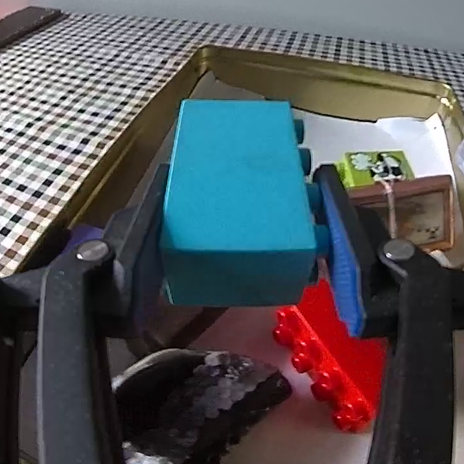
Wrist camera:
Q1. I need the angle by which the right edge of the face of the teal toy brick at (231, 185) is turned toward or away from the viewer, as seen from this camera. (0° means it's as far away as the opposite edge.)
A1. 0 degrees

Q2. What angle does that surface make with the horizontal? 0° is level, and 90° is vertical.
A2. 8 degrees

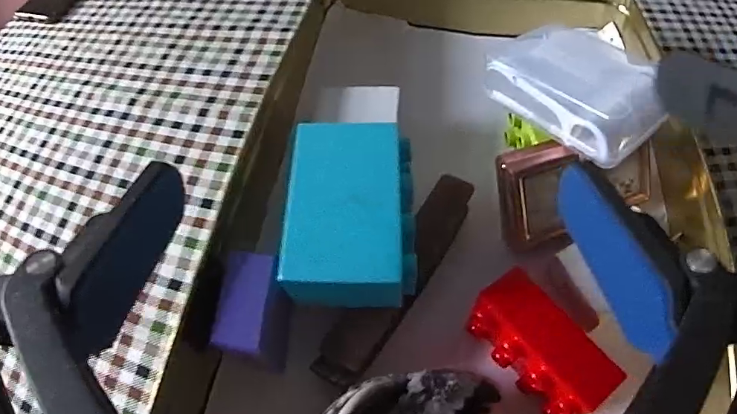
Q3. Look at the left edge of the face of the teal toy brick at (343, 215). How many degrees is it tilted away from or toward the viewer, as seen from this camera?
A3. away by 7 degrees

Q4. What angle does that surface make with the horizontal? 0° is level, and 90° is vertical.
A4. 2 degrees

